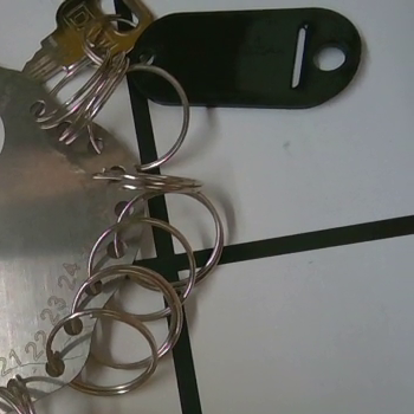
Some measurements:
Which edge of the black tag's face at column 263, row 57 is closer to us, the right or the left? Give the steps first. Normal (right, down, forward): (0.09, -0.36, -0.93)
Result: the left edge
